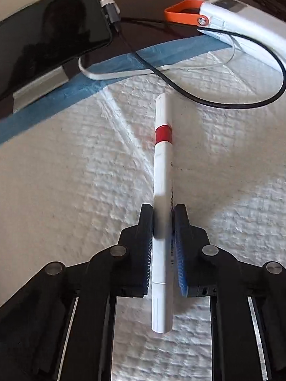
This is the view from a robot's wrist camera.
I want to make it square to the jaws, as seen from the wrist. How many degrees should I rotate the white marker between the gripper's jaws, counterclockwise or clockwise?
turn it counterclockwise by 1 degree
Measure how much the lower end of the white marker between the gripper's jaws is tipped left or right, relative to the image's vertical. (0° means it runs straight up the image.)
left by 1 degree
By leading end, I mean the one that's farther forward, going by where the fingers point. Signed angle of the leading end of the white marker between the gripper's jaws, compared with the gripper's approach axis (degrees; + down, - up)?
-51
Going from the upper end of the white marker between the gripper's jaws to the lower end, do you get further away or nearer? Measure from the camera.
nearer
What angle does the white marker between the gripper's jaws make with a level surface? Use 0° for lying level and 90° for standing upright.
1 degree
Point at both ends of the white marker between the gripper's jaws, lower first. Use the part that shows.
(161,332) and (163,93)
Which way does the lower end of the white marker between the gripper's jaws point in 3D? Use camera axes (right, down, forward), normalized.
(-0.04, 0.96, -0.27)
